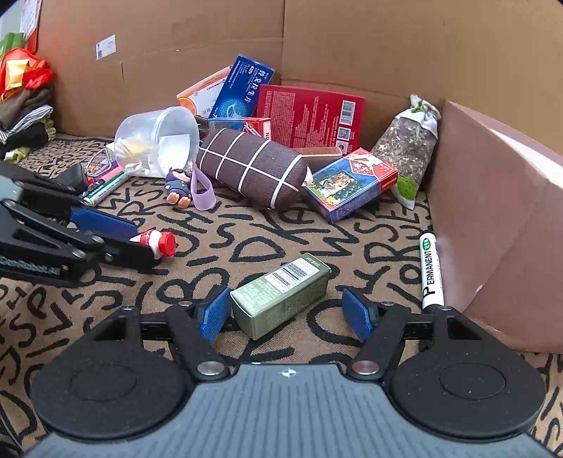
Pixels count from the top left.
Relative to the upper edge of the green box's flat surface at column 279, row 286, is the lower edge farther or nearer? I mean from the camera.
nearer
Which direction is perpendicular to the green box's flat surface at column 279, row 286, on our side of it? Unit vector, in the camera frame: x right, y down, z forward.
[0.05, -0.81, -0.59]
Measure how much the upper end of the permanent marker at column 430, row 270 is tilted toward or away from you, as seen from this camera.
away from me by 50°
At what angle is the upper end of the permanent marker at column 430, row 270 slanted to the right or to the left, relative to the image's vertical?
to the left by 6°
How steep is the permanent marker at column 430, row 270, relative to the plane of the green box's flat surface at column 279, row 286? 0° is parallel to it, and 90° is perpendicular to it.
0°
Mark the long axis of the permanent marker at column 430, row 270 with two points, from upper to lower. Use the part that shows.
column 425, row 233 and column 433, row 307
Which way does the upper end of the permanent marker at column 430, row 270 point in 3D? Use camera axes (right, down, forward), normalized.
[0.36, -0.52, 0.77]
